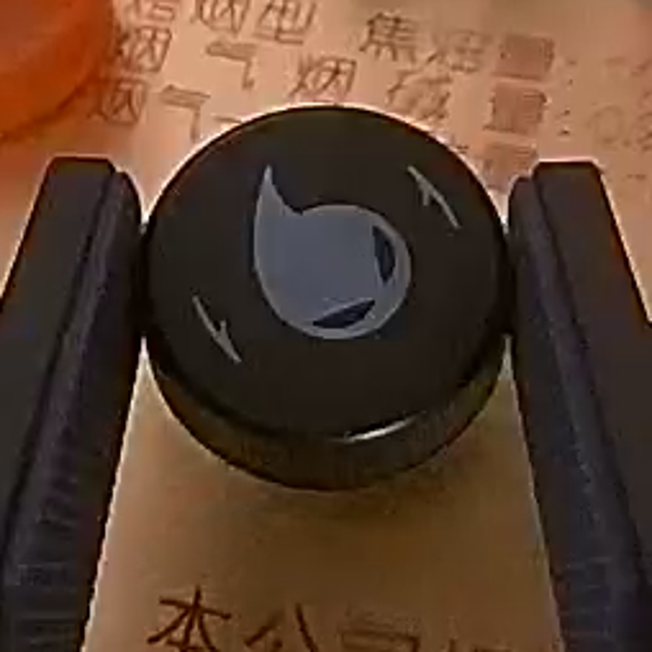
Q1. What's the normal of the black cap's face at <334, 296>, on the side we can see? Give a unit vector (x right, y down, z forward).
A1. x=0.02, y=-0.31, z=-0.95

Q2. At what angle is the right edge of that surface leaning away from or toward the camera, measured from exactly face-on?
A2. away from the camera by 1 degree

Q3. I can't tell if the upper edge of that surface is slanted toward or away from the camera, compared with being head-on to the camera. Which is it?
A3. away from the camera

